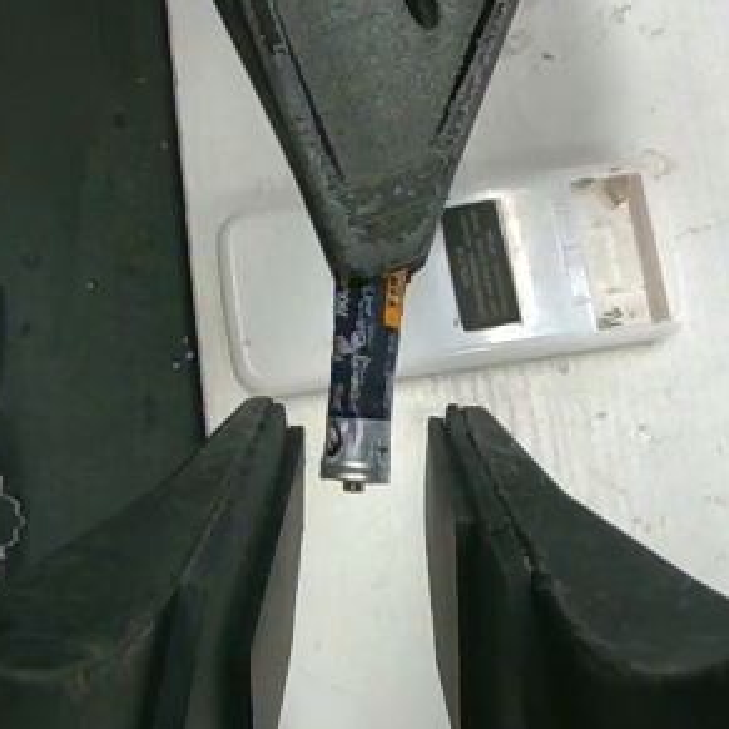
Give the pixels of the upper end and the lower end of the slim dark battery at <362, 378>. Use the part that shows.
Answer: <368, 268> and <355, 490>
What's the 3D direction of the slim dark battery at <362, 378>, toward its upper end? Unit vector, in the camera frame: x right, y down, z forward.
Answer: (0.06, -0.99, 0.09)
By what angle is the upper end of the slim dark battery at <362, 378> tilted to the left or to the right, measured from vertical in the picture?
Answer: 3° right
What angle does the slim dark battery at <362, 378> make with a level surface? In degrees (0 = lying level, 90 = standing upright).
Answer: 3°
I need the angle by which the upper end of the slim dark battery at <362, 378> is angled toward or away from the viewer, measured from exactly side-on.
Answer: 4° away
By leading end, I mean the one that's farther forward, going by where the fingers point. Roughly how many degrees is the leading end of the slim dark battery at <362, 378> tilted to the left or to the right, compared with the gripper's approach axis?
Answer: 4° right
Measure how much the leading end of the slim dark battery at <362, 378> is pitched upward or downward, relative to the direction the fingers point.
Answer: 31° up
